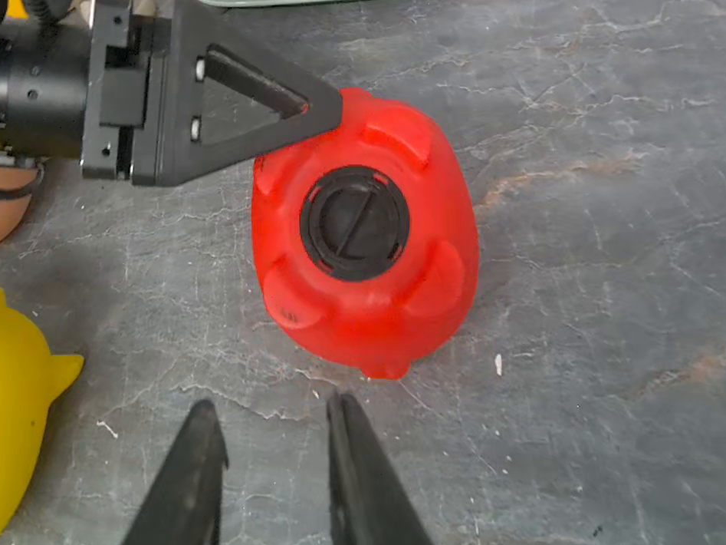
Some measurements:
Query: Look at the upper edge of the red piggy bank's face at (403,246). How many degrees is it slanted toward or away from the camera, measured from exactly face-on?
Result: 12° away
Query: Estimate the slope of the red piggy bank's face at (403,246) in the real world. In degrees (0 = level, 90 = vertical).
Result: 13°
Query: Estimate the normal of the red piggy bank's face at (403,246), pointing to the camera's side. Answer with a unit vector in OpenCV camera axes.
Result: [-0.08, -0.16, -0.98]
